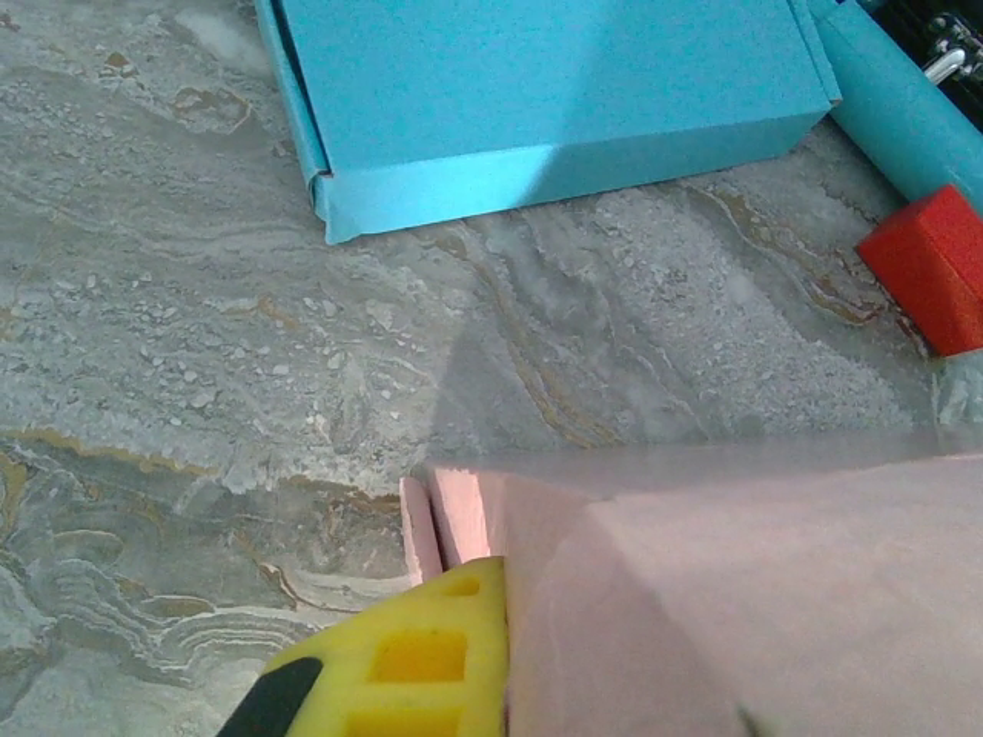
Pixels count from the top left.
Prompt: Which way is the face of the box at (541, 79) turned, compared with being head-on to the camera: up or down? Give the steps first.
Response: Normal (right, down, forward): [0.28, -0.21, -0.94]
Result: Up.

